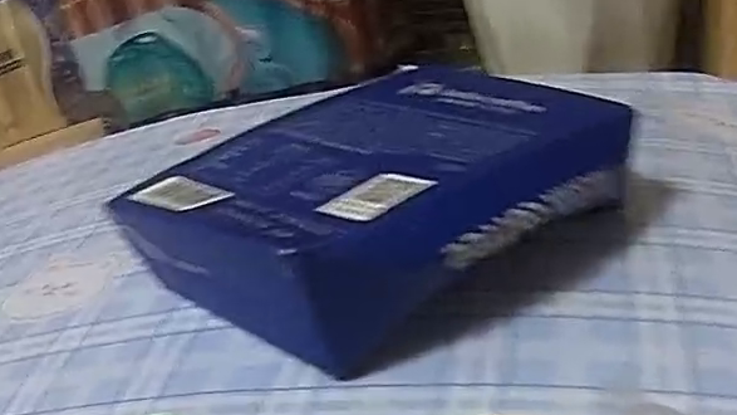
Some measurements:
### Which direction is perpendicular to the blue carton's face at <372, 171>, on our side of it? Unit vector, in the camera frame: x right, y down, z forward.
x=-0.16, y=-0.88, z=-0.44

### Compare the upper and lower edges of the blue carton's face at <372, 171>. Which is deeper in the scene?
The upper edge

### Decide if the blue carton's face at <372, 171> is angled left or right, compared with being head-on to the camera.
Left

